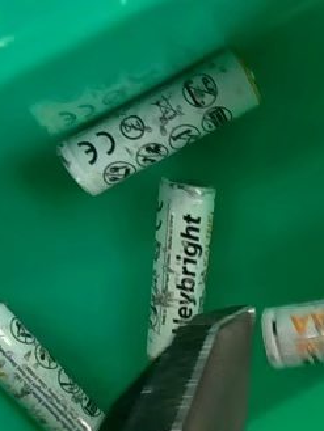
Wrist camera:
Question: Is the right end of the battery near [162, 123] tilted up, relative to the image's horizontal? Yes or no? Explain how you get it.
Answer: Ends: right [249, 70]; left [73, 177]
Result: Yes

